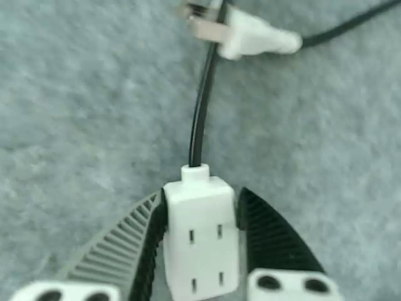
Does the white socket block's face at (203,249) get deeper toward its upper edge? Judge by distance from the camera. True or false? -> False.
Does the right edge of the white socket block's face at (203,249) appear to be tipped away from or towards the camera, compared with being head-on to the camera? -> Away.
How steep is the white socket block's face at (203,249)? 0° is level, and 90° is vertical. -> 3 deg.
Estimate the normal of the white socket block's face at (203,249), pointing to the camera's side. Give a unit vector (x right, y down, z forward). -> [0.27, 0.15, -0.95]
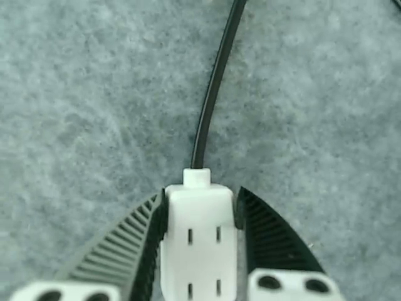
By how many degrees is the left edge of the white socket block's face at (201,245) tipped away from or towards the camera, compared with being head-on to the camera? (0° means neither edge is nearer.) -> 11 deg towards.
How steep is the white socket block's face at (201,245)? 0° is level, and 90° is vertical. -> 6 deg.
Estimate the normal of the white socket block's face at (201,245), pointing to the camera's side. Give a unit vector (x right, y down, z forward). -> [0.18, 0.05, -0.98]
